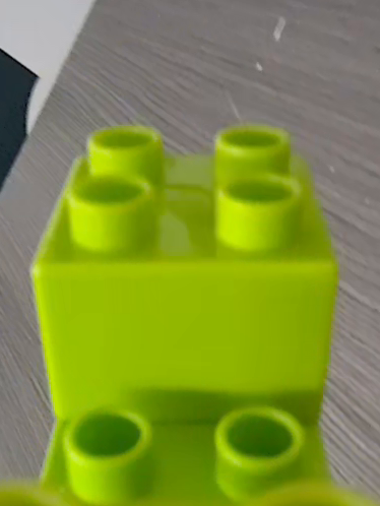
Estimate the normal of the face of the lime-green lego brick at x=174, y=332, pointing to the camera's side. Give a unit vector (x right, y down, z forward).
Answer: [0.00, 0.33, -0.94]
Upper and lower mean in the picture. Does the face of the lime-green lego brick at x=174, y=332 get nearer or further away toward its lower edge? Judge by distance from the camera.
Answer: Further away.
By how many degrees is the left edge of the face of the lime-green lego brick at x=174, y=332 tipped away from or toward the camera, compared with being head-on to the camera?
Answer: Away by 1°.
